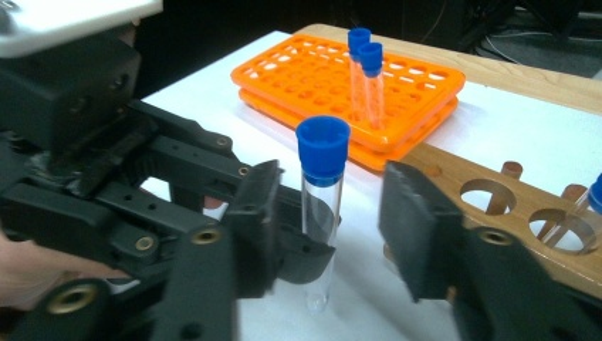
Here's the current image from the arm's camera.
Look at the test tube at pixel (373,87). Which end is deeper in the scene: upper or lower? The lower end
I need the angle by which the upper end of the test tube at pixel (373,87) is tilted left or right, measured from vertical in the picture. Left by 4 degrees
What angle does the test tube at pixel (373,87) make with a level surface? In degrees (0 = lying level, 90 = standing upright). 85 degrees
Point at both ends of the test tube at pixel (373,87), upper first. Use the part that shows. (370,42) and (376,129)
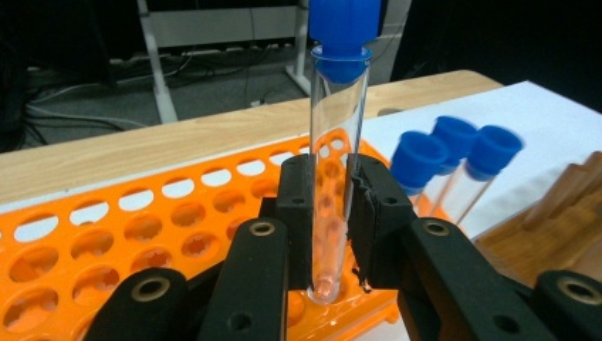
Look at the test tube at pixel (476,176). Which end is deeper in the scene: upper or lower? The lower end
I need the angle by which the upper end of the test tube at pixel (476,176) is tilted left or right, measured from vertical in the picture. Right by 35 degrees
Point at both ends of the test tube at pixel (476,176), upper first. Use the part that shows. (508,130) and (446,218)
